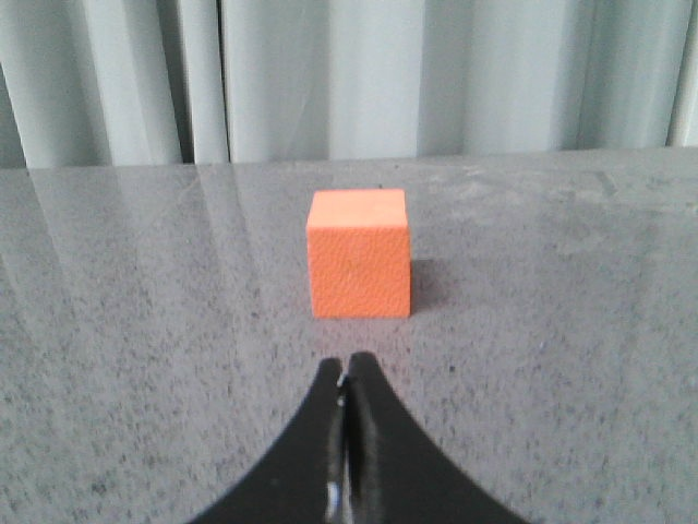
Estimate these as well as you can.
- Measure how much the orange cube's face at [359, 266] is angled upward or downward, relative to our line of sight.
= Downward by 27 deg
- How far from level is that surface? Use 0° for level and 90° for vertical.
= 89 deg
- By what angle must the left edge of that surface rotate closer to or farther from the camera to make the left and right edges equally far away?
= Turn it closer to the camera by 2 deg
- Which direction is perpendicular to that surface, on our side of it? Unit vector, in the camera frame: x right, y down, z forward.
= [-0.05, 0.45, -0.89]
